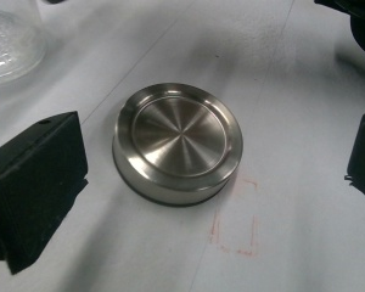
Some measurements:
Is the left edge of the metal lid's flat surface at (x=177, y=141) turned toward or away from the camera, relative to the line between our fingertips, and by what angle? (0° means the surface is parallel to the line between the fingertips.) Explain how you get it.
Normal (right, down, forward): x=0.23, y=-0.50, z=-0.83
Line between the fingertips: x=1.00, y=0.00, z=-0.07
Result: toward by 17 degrees
